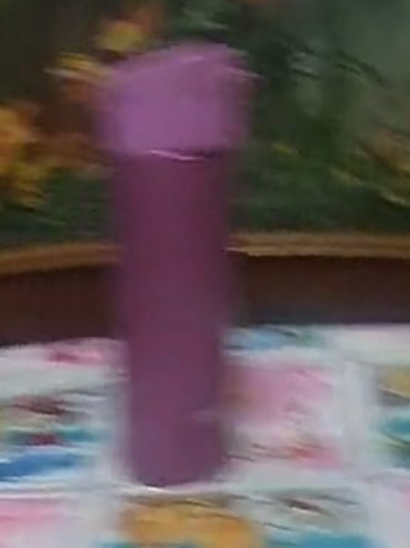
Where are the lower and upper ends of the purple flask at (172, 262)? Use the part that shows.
(181, 484) and (171, 44)
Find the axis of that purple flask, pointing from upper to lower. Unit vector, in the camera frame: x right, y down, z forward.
[0.03, 0.98, 0.22]
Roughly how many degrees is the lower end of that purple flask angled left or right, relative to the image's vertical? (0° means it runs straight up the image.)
Right by 1 degree.
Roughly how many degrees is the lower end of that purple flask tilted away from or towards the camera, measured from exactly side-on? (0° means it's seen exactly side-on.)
Away by 12 degrees.
